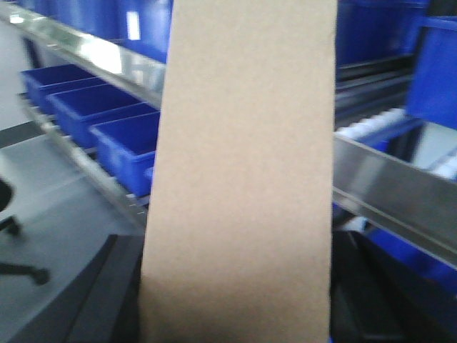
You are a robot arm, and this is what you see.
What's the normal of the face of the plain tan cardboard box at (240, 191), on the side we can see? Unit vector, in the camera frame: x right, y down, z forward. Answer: [-0.04, -0.12, -0.99]
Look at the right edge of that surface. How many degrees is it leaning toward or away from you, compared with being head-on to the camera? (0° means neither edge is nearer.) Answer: 0 degrees
